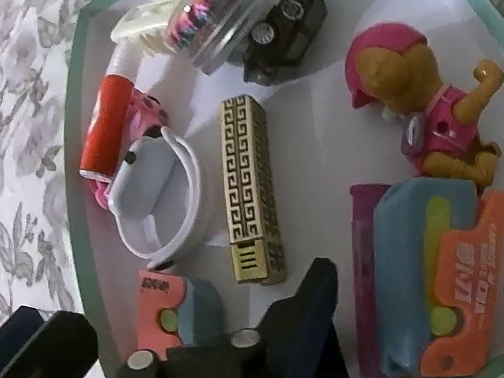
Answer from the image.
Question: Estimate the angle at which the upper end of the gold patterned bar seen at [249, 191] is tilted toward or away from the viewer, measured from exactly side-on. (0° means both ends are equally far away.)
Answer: 19° away

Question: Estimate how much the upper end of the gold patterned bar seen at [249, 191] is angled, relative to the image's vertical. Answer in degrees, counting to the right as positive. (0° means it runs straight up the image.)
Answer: -6

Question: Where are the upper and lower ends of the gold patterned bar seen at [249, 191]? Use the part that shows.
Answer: [242, 96] and [263, 285]

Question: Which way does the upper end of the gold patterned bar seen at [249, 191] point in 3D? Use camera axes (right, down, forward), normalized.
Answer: x=-0.11, y=-0.95, z=0.31

